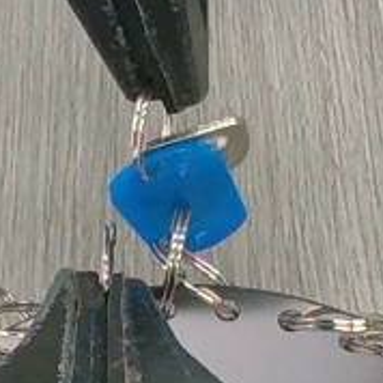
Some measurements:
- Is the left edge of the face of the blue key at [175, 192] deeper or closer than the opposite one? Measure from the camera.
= closer
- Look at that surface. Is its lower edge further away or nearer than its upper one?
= further away
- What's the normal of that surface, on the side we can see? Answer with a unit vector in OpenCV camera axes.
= [0.24, 0.41, -0.88]
